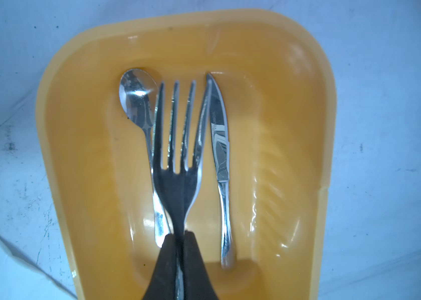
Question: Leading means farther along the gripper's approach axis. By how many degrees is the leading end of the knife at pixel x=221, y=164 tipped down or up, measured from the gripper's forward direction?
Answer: up by 75°

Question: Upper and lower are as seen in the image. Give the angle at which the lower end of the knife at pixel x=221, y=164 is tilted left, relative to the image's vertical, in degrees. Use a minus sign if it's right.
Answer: -5

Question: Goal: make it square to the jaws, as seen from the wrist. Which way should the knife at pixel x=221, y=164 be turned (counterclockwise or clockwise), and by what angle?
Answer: turn it clockwise by 8°

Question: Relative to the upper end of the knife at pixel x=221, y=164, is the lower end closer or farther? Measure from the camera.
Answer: farther

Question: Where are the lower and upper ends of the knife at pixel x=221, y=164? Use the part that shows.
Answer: x=230, y=269 and x=214, y=72

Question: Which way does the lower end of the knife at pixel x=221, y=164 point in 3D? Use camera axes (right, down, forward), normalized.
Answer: x=0.09, y=0.96, z=0.25

